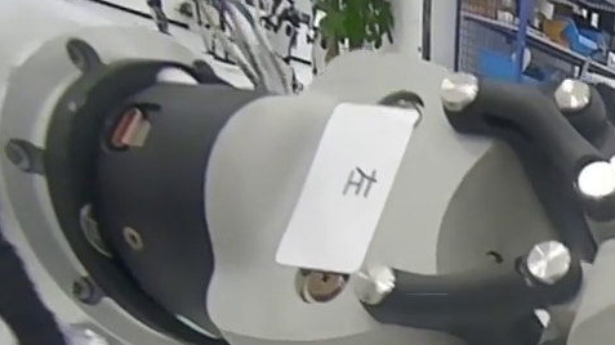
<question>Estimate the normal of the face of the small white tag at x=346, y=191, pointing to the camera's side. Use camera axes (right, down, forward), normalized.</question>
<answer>[-0.52, -0.61, -0.59]</answer>
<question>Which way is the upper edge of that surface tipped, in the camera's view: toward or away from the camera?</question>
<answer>Away.</answer>
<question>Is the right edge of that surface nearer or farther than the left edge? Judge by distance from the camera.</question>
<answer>Nearer.</answer>
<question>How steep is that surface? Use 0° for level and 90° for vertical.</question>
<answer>49°.</answer>
